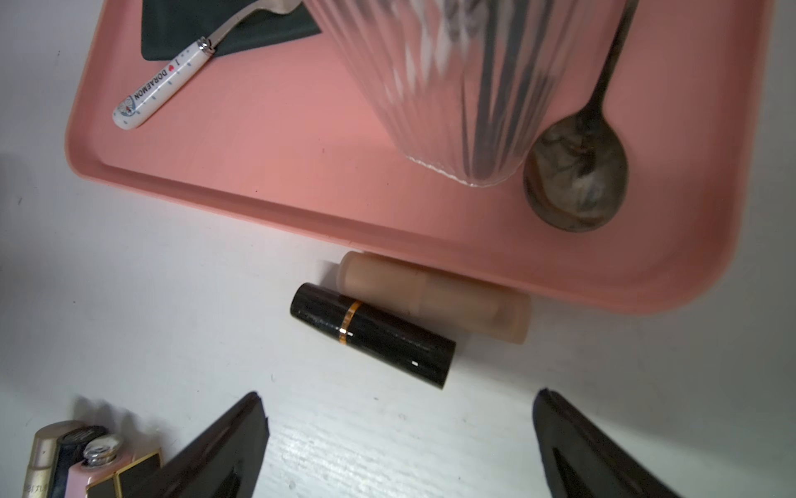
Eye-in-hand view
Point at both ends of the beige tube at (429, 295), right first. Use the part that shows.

(528, 323) and (338, 270)

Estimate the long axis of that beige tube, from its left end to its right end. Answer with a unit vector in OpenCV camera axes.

[0.95, 0.21, -0.24]

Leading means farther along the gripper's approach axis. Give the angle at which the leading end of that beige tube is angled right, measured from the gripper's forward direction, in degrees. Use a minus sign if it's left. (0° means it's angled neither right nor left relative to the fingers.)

-72

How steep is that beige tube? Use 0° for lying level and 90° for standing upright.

2 degrees

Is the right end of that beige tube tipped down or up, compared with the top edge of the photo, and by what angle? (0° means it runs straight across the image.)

15 degrees down

